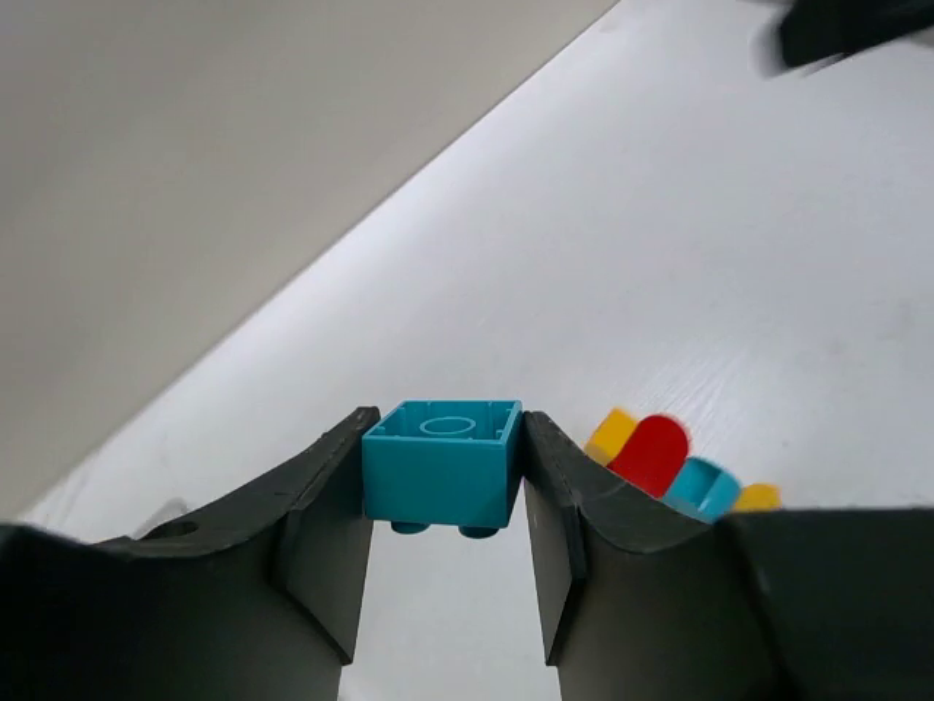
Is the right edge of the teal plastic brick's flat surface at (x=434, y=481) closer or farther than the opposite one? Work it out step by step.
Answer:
Normal (right, down, forward): [-0.20, 0.08, -0.98]
Result: Closer.
